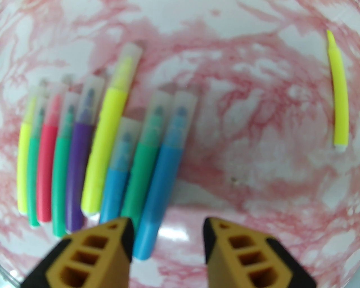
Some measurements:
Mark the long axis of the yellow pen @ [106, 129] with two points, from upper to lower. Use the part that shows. [135, 44] and [89, 216]
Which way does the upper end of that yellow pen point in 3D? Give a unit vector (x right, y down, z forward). x=0.25, y=-0.97, z=0.03
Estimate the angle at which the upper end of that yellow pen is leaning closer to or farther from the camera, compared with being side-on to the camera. 0 degrees
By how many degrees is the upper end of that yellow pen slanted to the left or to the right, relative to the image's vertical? 15 degrees to the right
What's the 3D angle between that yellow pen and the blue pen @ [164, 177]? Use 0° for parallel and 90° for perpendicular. 2 degrees
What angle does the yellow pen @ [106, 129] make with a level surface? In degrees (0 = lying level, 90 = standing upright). 5 degrees
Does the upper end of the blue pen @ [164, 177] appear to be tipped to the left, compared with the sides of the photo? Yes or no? no
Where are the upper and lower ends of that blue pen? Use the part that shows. [188, 92] and [138, 259]
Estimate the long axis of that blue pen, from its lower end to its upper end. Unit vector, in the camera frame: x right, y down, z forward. x=0.28, y=-0.96, z=0.01
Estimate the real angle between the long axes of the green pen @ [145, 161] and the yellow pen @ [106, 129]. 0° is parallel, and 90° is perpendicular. 1 degree
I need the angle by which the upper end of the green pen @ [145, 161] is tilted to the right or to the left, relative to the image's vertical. 15 degrees to the right
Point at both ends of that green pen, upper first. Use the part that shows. [164, 91] and [127, 229]
